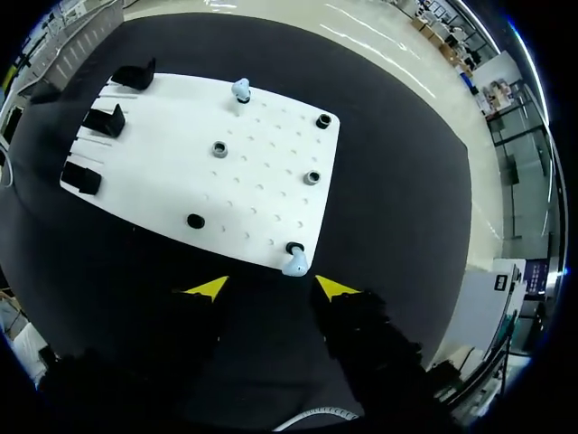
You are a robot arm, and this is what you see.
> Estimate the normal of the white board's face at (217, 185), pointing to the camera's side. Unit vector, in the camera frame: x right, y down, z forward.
x=0.26, y=-0.06, z=-0.96
